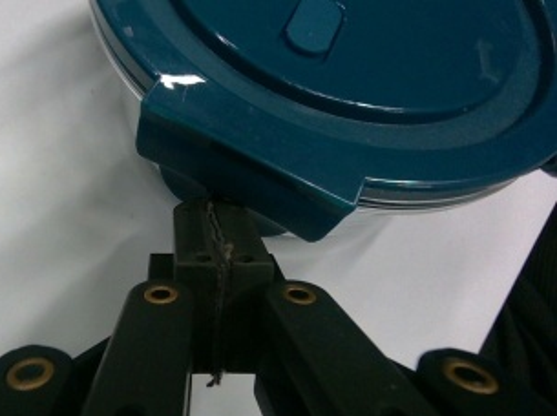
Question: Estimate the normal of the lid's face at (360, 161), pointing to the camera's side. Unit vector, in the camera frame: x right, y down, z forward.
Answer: x=0.32, y=-0.36, z=-0.88

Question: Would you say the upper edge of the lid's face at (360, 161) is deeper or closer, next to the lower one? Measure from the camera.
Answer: Deeper

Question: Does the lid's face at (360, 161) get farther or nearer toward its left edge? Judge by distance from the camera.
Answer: Nearer

